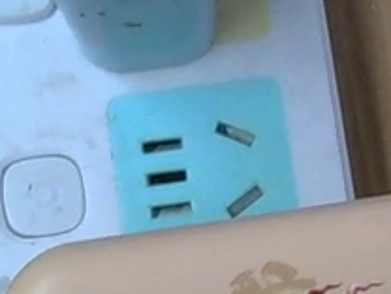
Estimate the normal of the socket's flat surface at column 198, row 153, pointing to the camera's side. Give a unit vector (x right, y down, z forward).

x=-0.02, y=-0.18, z=-0.98

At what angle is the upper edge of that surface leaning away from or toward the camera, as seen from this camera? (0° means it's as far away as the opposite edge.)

Away by 10 degrees.

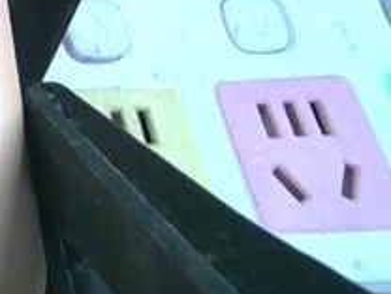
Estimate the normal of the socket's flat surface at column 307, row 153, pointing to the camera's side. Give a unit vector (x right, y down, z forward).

x=0.42, y=-0.23, z=-0.88

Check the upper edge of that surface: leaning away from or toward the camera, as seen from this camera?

Away.

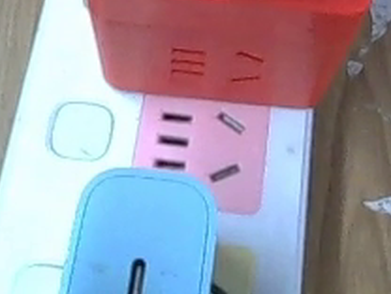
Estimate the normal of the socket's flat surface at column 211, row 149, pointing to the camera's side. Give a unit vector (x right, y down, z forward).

x=-0.01, y=-0.27, z=-0.96

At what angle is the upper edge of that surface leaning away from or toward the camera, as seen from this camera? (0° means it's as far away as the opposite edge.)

Away by 16 degrees.

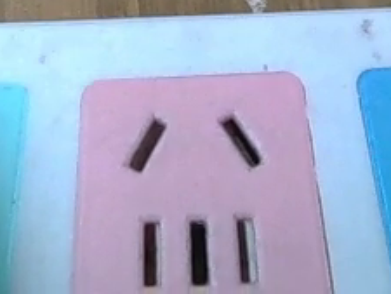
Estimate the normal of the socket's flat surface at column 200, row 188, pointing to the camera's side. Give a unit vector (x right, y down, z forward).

x=0.00, y=-0.28, z=-0.96

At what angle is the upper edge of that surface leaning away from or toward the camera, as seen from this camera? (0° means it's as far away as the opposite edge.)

Away by 14 degrees.

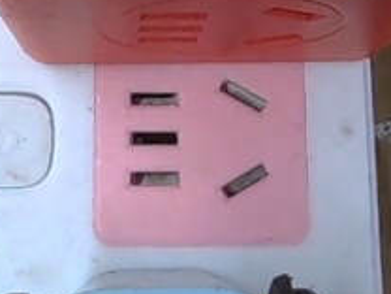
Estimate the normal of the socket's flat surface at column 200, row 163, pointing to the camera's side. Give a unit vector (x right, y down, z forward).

x=0.07, y=-0.15, z=-0.99

